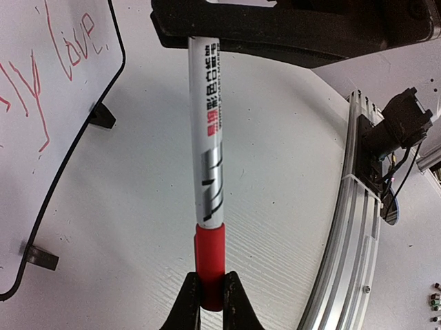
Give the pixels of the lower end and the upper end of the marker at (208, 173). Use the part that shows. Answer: (213, 311) and (204, 36)
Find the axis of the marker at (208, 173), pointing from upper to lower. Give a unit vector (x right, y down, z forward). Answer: x=0.02, y=0.98, z=0.22
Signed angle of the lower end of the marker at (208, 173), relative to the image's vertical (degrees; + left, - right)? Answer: -2
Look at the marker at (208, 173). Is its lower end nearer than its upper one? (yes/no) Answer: No.
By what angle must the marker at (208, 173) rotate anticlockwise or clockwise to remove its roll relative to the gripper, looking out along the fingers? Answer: Turn it clockwise by 1°.
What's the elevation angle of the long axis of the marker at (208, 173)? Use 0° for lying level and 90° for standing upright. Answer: 38°.
